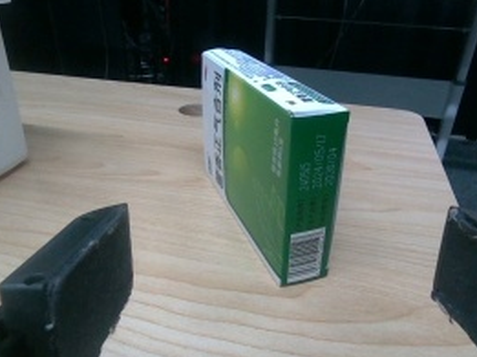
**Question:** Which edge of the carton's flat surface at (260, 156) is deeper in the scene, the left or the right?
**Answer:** The left edge.

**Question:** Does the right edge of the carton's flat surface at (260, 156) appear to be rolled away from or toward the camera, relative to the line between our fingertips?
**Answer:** Toward the camera.

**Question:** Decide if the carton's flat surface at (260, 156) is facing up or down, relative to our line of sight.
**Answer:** Down.

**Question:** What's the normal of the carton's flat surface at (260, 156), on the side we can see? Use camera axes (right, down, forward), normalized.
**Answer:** (-0.94, 0.15, -0.31)

